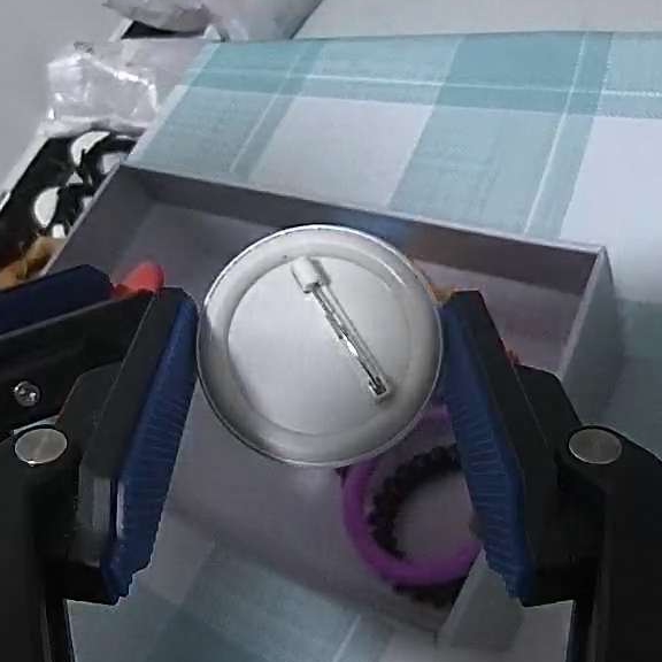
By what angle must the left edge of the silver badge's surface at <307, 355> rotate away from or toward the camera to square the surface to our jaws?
turn it toward the camera by 4 degrees
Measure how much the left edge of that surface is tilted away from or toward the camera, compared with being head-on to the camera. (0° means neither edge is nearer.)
away from the camera by 5 degrees
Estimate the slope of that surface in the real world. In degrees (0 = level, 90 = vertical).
28 degrees
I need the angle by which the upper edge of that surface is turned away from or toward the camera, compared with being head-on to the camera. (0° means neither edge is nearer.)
away from the camera by 8 degrees
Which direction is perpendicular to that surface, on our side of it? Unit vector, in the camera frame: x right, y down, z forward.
[-0.06, -0.17, -0.98]
